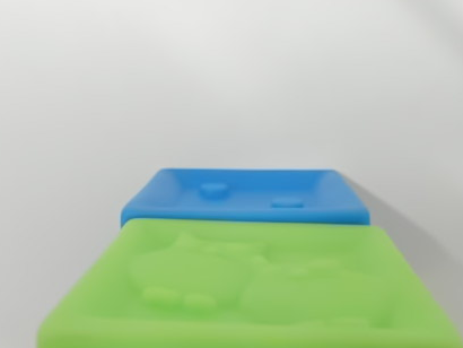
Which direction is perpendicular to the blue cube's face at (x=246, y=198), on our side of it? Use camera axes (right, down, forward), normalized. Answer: [0.02, -0.98, -0.18]
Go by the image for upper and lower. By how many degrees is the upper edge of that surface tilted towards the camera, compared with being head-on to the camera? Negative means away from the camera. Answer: -77
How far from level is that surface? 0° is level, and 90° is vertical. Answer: 89°
